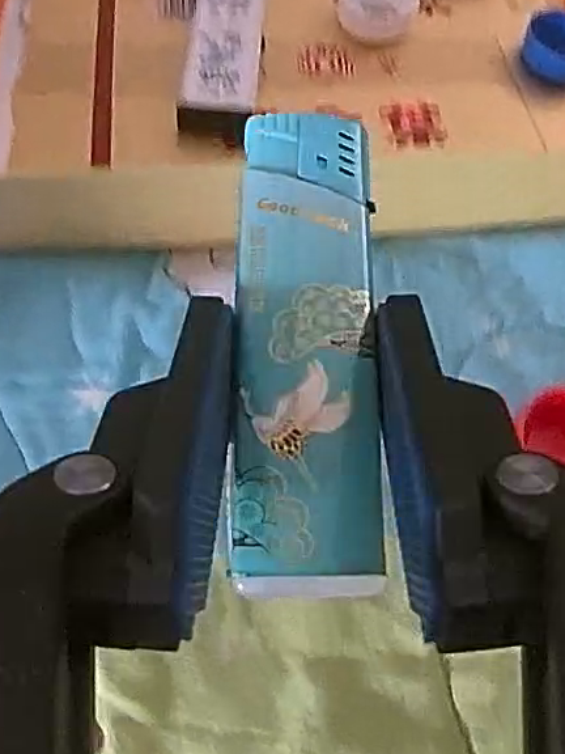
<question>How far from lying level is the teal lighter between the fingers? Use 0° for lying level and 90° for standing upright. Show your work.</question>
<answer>Ends: upper x=305, y=114; lower x=310, y=597
Axis, lower to upper (right, down, forward): [0.01, -0.96, 0.28]
Up: [0.08, -0.47, -0.88]
Result: 11 degrees</answer>
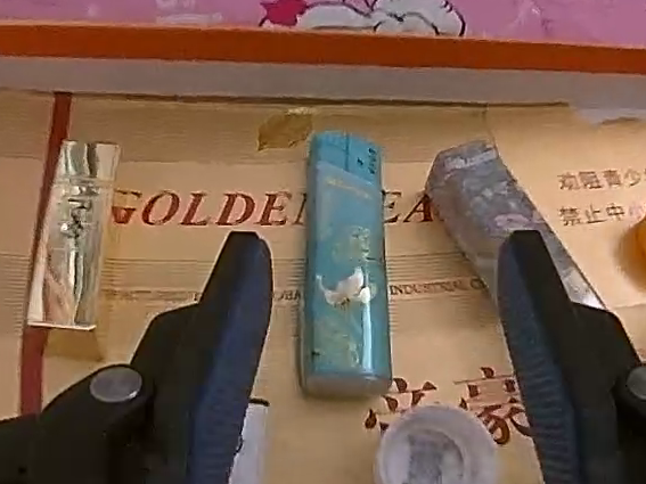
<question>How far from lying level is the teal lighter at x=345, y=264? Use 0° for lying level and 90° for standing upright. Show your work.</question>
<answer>Ends: upper x=346, y=131; lower x=345, y=395
Axis, lower to upper (right, down, forward): [0.03, -0.85, 0.52]
Up: [0.13, -0.47, -0.87]
Result: 3 degrees</answer>
